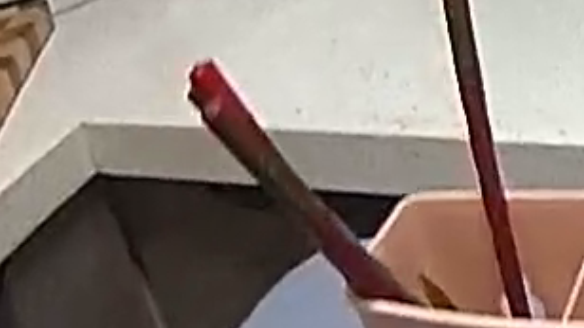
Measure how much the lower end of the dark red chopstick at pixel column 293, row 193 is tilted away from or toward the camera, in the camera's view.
Away by 25 degrees.

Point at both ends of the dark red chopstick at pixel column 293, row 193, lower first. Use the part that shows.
column 401, row 313 and column 189, row 71

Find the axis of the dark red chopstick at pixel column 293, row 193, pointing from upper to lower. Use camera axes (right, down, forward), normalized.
[0.61, 0.68, 0.40]

